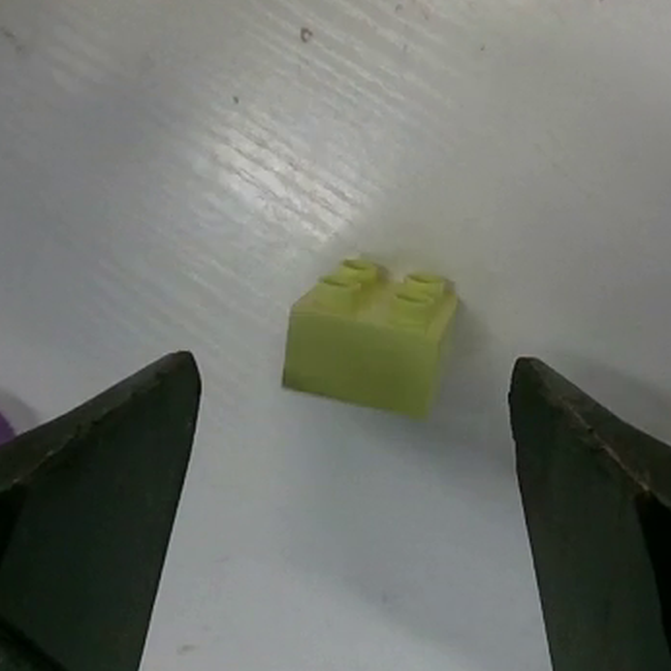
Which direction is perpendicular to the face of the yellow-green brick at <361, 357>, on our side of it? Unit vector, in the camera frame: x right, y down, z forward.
(-0.31, 0.30, -0.90)
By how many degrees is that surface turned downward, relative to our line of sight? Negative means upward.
20
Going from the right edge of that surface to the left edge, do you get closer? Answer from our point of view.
No
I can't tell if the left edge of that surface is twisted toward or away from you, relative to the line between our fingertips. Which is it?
Away
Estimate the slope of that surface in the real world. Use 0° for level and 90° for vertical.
2°
